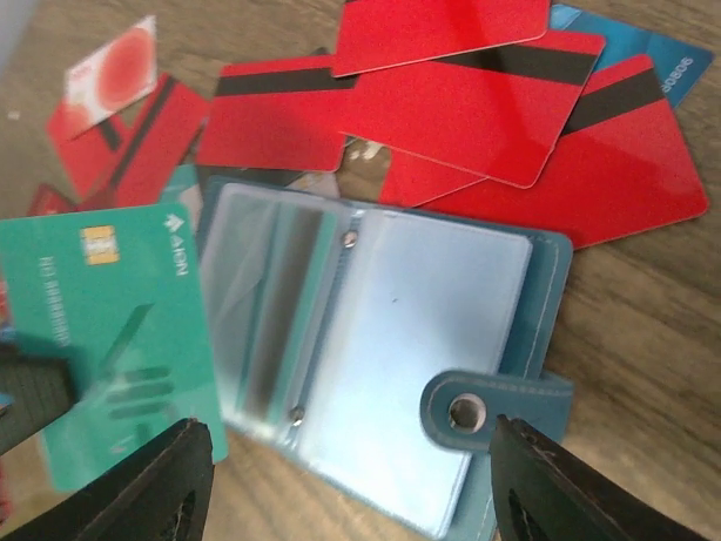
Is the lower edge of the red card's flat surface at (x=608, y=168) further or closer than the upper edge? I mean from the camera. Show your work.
Normal (right, down, forward): [-0.45, -0.17, -0.87]
Result: closer
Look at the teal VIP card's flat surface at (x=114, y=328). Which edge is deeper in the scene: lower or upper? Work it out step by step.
Normal (right, down, forward): [0.20, 0.10, -0.97]
Result: the lower edge
